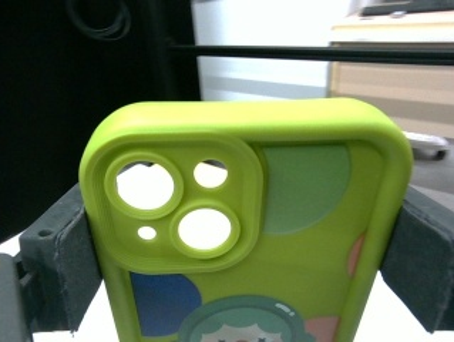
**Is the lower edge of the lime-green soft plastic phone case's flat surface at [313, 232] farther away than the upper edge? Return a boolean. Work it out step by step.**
Normal (right, down, forward): (0.08, 0.43, -0.90)
Result: True

